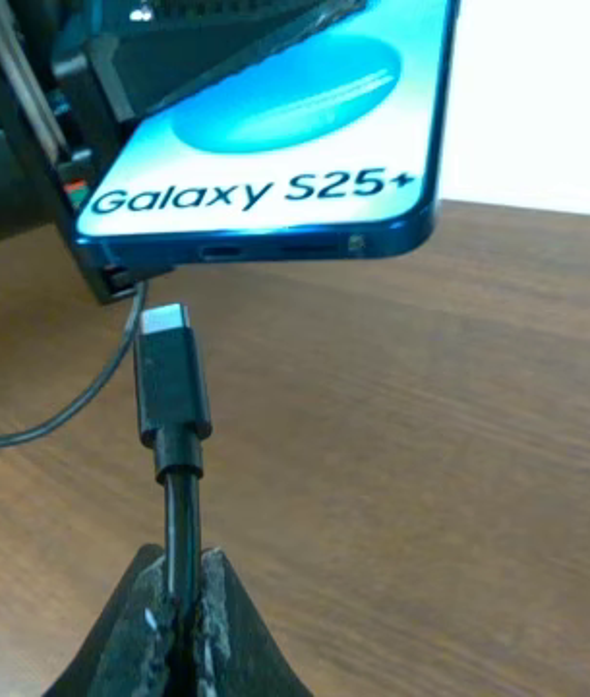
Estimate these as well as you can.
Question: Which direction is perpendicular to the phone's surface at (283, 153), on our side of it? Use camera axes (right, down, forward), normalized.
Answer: [-0.20, -0.63, -0.75]

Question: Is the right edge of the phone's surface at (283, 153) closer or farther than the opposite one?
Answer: Closer

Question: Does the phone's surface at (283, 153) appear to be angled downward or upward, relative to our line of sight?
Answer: Upward

